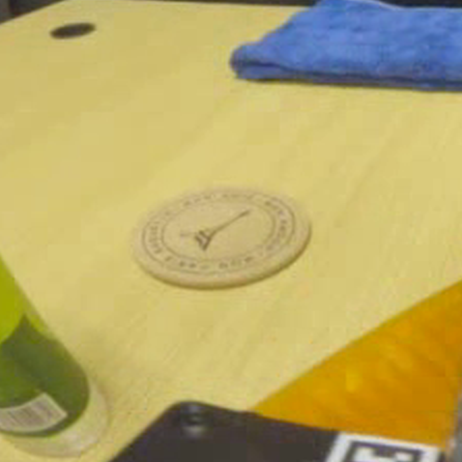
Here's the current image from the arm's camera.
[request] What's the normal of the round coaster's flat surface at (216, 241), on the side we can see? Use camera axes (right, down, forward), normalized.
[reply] (-0.21, -0.81, -0.54)
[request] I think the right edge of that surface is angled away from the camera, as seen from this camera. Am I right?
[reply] No
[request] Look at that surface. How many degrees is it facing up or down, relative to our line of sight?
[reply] Up by 56°
